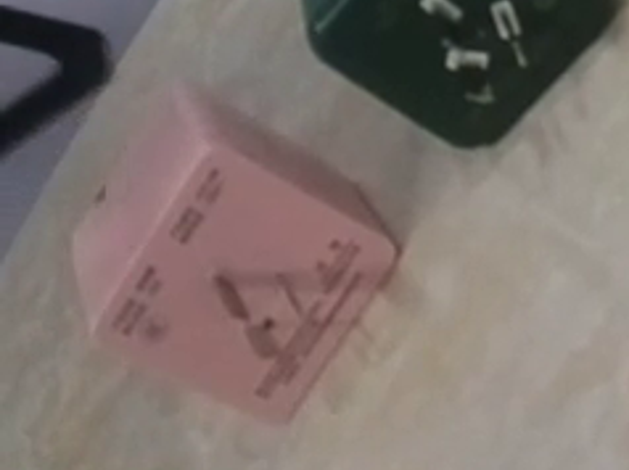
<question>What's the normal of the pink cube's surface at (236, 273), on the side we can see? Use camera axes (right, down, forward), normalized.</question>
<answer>x=0.24, y=0.38, z=-0.89</answer>
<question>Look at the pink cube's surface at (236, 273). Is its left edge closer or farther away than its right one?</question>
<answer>closer</answer>
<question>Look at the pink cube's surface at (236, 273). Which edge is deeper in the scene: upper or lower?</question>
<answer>lower</answer>
